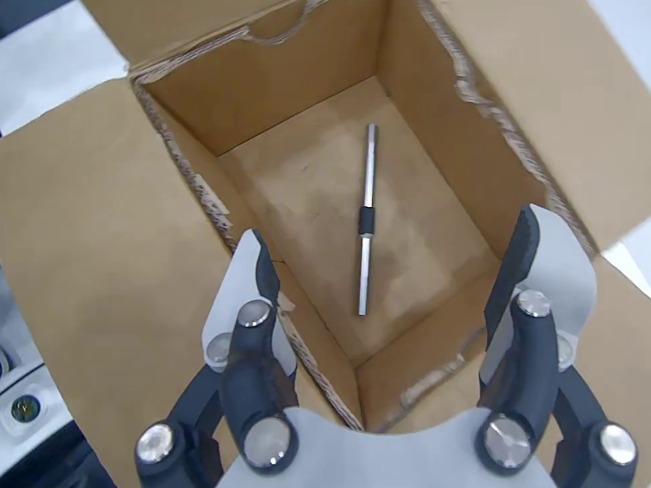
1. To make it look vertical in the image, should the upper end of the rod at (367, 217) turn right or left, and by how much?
Turn it left by 3 degrees
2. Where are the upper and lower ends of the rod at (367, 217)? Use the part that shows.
(372, 123) and (362, 315)
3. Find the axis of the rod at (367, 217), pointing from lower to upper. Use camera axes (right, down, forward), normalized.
x=0.06, y=-1.00, z=0.05
